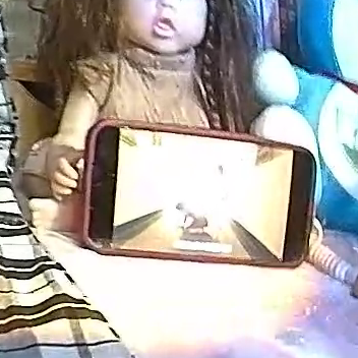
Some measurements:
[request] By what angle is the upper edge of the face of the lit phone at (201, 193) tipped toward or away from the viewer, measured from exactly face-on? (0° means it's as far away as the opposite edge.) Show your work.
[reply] Normal (right, down, forward): (0.39, 0.04, -0.92)
Result: 4° toward
